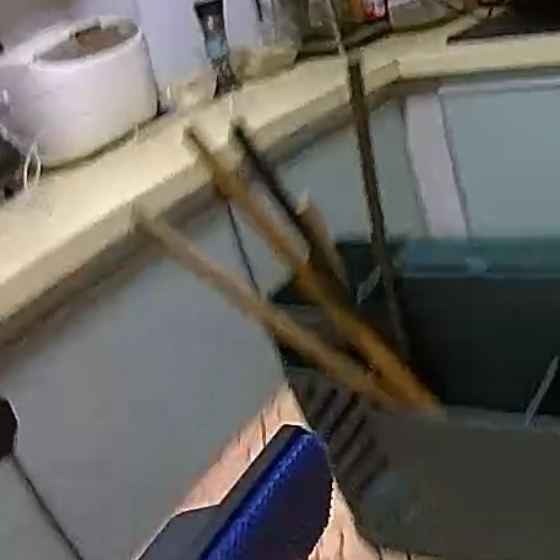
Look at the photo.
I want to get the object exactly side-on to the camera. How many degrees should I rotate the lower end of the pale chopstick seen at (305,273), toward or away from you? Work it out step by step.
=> Ends: lower (433,411); upper (187,127)
Axis, upper to lower (right, down, forward): x=0.67, y=0.74, z=0.11
Result: Turn it toward me by 7 deg
